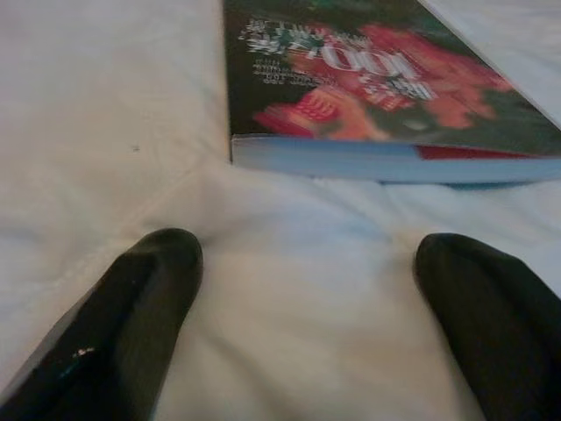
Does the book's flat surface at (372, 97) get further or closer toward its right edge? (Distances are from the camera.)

Further.

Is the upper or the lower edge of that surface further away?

Upper.

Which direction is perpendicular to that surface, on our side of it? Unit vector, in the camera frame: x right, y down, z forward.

[0.12, -0.68, -0.73]

